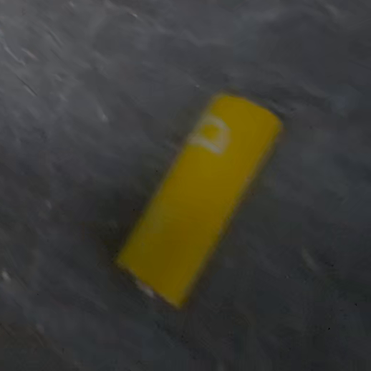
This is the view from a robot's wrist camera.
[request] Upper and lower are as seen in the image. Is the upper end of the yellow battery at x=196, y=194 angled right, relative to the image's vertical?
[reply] yes
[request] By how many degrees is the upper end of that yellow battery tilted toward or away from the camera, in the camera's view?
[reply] 7 degrees away from the camera
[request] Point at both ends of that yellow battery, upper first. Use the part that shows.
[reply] x=243, y=99 and x=150, y=289
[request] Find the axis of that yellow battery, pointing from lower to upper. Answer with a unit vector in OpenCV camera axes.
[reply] x=0.45, y=-0.88, z=0.12
